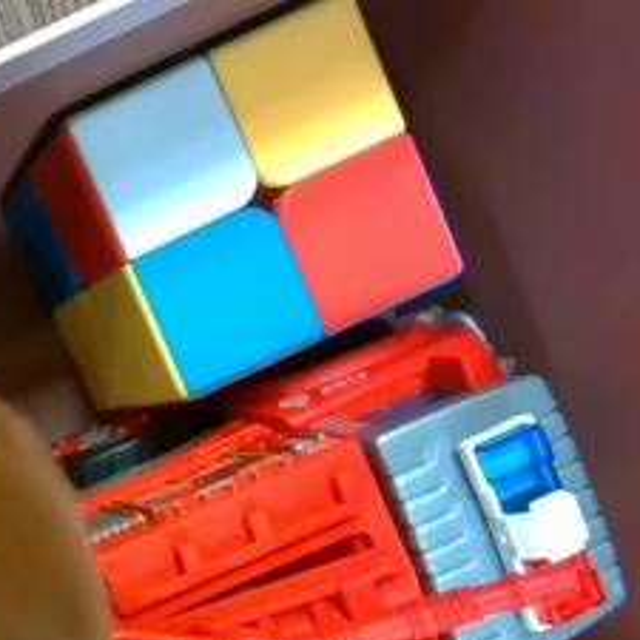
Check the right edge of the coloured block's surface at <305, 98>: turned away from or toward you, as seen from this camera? Away from me.
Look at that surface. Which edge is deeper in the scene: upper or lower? The upper edge.
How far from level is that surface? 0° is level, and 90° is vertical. 1°.
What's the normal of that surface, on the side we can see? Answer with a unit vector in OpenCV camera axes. [0.47, -0.08, -0.88]
